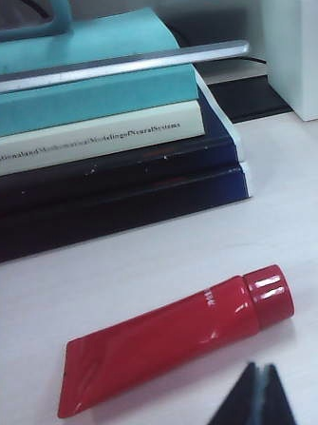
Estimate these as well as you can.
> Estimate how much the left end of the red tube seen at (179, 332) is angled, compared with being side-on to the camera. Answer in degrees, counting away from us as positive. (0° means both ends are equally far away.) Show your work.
Ends: left (49, 386); right (287, 286)
Axis, right to left (right, down, forward): [-0.94, 0.33, 0.03]
Result: 5
